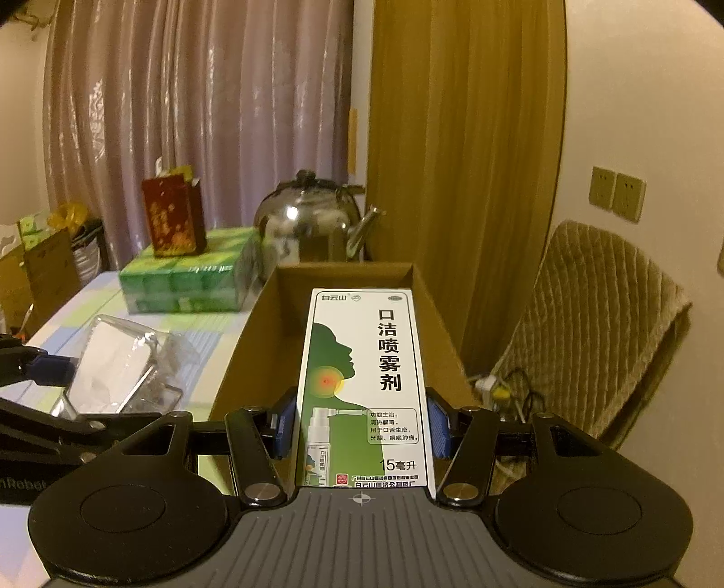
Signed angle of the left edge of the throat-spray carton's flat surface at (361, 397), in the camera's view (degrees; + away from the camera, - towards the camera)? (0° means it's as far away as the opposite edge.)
-1
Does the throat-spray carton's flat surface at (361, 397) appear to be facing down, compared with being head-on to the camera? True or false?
false
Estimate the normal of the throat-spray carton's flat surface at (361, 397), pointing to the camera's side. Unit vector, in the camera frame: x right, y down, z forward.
x=0.01, y=-0.74, z=-0.67
